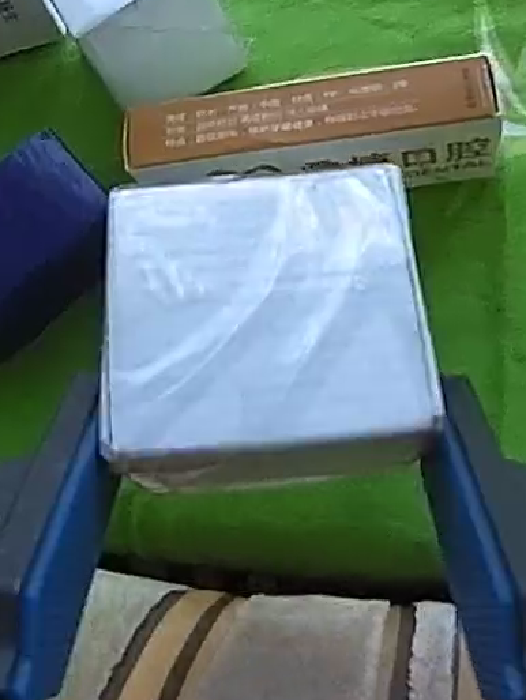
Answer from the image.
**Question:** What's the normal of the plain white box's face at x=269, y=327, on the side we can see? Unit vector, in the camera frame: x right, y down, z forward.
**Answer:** (-0.07, -0.20, -0.98)

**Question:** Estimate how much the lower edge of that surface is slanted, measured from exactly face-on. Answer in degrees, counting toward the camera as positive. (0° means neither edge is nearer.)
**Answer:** 13

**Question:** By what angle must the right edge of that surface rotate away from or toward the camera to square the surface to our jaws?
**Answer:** turn it away from the camera by 3°

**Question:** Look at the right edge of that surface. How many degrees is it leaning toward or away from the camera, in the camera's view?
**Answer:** toward by 4°

